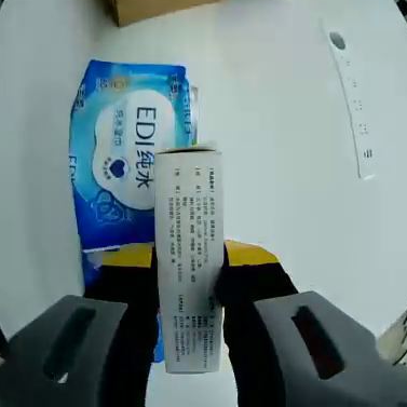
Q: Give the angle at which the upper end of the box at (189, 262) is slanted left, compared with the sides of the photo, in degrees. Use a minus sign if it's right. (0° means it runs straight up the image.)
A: -2
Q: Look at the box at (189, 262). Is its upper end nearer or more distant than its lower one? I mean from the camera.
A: nearer
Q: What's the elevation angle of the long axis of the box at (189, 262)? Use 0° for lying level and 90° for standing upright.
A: 0°
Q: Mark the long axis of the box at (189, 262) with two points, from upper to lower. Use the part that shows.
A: (193, 148) and (184, 373)
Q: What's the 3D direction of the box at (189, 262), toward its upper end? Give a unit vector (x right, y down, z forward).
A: x=0.03, y=-1.00, z=-0.08
